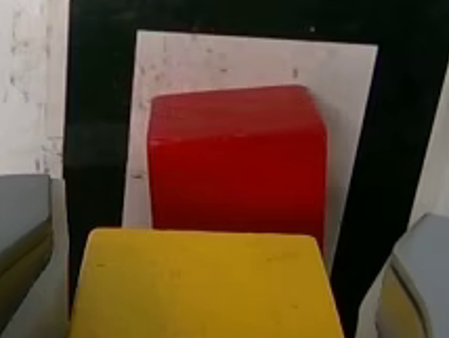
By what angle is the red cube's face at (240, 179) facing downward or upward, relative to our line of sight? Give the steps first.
Normal (right, down, forward): x=0.00, y=0.29, z=-0.96
Result: 17° down
